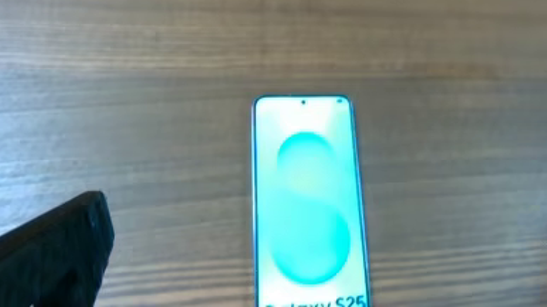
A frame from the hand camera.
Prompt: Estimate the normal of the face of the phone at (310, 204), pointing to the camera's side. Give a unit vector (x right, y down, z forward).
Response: [0.07, -0.16, -0.98]

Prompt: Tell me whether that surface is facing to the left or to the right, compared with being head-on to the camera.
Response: right

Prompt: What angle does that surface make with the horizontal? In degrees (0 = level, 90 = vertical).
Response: 2°

